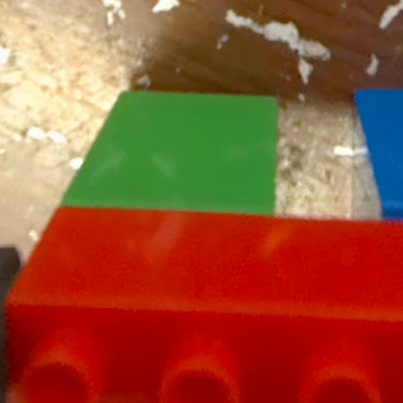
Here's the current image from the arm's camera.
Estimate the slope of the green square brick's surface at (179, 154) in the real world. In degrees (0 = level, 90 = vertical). 89°
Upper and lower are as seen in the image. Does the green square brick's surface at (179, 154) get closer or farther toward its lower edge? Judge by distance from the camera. Closer
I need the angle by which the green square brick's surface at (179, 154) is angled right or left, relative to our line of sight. 1° right
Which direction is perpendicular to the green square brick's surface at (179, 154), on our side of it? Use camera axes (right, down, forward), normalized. (0.02, -0.84, -0.54)
